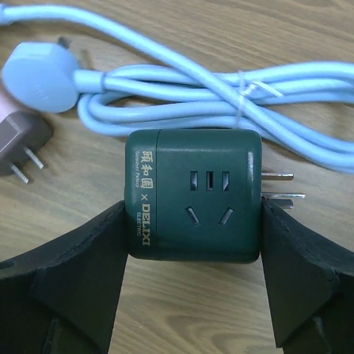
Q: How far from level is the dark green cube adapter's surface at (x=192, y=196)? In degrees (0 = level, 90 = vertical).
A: 2°.
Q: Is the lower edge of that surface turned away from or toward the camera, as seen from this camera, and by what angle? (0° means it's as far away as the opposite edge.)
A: Away by 6°.
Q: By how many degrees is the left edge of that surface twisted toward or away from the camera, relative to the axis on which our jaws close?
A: Away by 4°.
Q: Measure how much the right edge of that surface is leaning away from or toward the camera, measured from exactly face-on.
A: Toward by 7°.
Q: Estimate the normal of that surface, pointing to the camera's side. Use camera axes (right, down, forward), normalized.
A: [-0.16, 0.04, -0.99]
